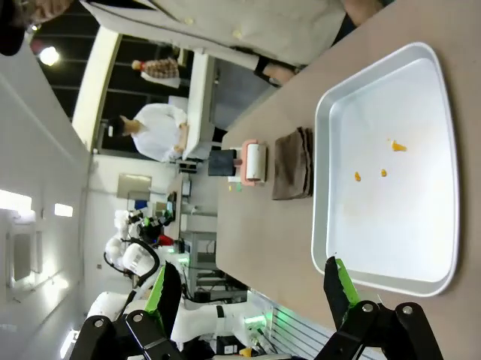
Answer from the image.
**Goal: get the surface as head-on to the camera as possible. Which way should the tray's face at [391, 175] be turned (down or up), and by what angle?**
Turn it 9° down

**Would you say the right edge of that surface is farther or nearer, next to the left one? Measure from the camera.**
Nearer

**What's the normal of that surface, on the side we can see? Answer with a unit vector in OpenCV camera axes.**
x=-0.93, y=-0.10, z=-0.36

